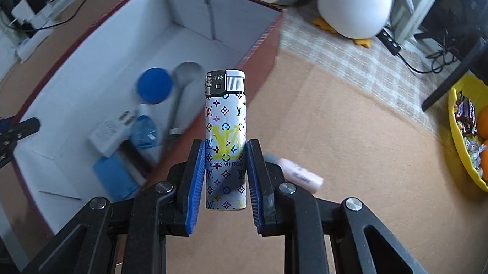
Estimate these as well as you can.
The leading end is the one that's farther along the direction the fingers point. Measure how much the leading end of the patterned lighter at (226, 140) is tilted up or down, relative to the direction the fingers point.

Up by 60°.

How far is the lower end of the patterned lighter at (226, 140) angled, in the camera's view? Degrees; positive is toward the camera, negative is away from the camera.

2

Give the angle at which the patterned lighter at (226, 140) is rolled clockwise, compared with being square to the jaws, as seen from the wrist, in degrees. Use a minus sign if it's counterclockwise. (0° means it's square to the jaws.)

-1

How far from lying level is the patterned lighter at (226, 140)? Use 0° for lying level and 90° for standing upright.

15°.

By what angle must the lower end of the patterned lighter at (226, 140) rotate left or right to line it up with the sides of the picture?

Turn it left by 1°.

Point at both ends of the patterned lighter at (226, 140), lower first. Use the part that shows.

(227, 210) and (224, 70)

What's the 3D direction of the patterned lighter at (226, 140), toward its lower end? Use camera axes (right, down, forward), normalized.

(0.03, 1.00, -0.04)

